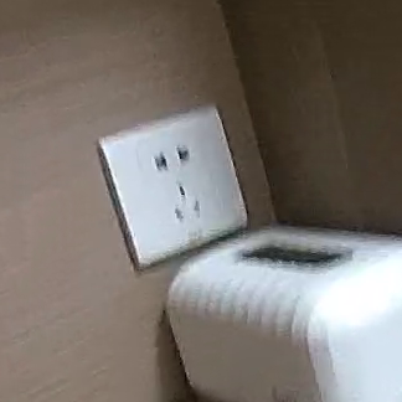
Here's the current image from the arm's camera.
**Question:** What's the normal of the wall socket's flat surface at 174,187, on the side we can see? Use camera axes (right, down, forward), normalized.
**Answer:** [0.47, -0.01, -0.88]

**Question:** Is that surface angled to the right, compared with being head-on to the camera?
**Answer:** Yes

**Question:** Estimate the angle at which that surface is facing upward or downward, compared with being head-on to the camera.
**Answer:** 2 degrees upward

